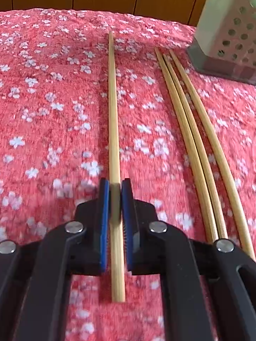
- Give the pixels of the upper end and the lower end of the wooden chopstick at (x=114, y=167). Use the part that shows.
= (x=110, y=31) and (x=118, y=302)
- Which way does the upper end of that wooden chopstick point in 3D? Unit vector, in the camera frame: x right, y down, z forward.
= x=-0.06, y=-0.88, z=0.47
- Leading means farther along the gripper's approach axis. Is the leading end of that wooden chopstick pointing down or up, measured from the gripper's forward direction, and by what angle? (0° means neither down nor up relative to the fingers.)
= Up by 37°.
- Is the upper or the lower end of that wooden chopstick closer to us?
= Lower.
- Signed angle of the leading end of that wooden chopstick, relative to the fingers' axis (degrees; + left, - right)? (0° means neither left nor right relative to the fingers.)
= 1
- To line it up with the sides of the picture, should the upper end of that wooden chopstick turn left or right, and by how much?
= Turn it right by 2°.
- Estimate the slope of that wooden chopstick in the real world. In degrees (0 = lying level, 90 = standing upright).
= 1°.
